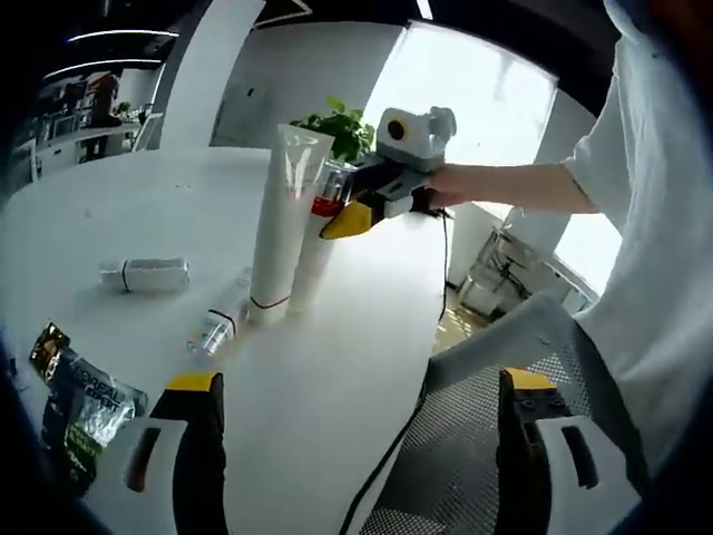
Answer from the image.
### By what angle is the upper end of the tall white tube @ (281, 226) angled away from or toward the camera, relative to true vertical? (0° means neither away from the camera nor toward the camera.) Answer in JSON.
{"direction": "away", "degrees": 2}

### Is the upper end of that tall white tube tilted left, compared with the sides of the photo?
No.

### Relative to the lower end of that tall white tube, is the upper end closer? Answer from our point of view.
Yes.

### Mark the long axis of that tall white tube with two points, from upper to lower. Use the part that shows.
(306, 129) and (267, 325)

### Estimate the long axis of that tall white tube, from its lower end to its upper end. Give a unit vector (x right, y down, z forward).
[0.31, -0.83, -0.46]

